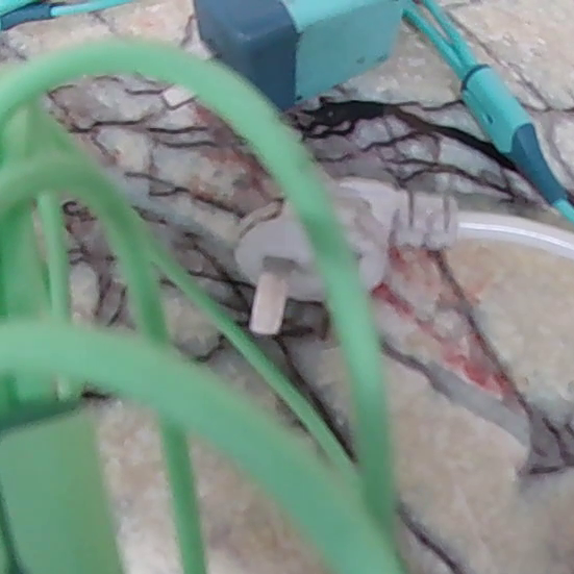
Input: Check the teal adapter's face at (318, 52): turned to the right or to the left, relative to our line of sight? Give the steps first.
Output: Normal (right, down, forward): (0.56, 0.80, -0.23)
Result: To the right.
